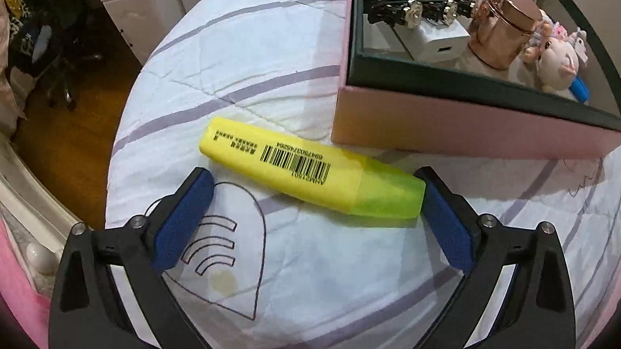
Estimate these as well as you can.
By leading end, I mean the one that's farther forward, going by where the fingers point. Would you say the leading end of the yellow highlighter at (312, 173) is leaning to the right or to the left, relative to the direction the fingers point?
Left.

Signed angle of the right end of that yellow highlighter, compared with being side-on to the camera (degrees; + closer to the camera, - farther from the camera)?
7

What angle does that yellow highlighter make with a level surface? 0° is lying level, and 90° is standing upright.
1°.

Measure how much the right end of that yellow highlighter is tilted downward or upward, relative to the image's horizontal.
19° down.

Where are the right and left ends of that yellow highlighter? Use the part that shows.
(422, 205) and (204, 131)

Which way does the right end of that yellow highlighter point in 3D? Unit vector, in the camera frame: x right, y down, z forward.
x=0.94, y=0.33, z=-0.10

